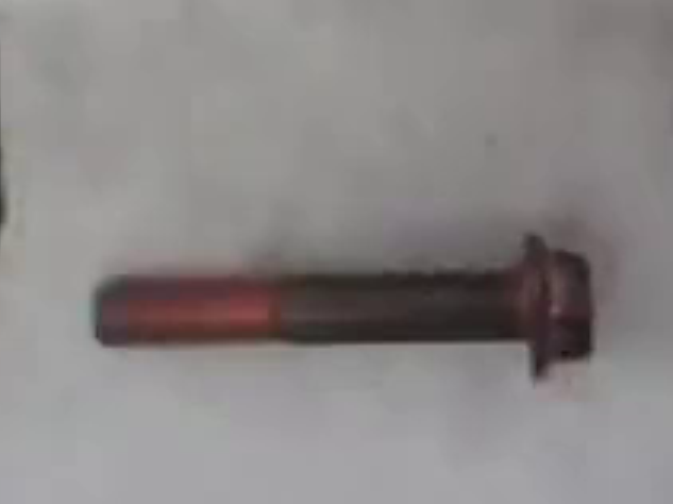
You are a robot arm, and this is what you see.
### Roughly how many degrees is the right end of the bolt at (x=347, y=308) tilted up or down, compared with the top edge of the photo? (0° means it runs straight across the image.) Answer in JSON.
{"direction": "up", "degrees": 1}

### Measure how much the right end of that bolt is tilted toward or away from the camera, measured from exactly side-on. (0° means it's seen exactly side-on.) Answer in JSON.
{"direction": "toward", "degrees": 1}

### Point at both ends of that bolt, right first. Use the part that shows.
(x=594, y=304) and (x=95, y=313)

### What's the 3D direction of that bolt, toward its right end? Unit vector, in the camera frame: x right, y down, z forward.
x=1.00, y=0.00, z=-0.02

